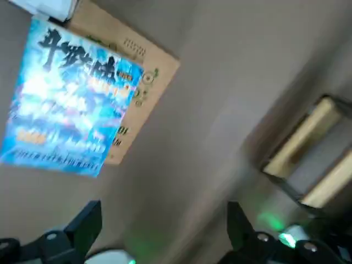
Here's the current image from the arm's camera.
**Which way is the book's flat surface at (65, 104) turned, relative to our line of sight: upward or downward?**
Down.

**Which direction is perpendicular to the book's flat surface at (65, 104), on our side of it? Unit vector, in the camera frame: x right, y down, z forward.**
(0.33, 0.50, -0.80)

